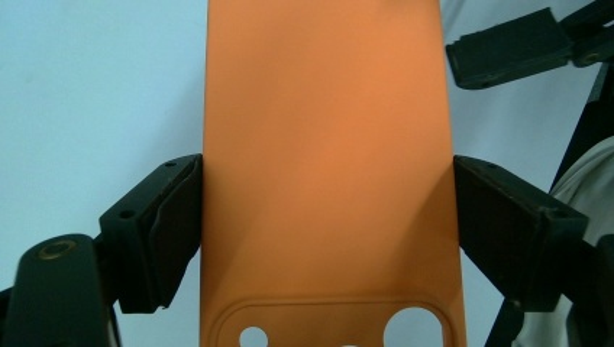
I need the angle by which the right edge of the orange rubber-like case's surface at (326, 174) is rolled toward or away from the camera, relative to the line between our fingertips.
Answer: 1 degree away from the camera
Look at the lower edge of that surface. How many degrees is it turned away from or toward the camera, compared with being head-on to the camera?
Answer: 8 degrees toward the camera
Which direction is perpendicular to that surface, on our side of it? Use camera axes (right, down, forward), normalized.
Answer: [0.01, -0.13, -0.99]
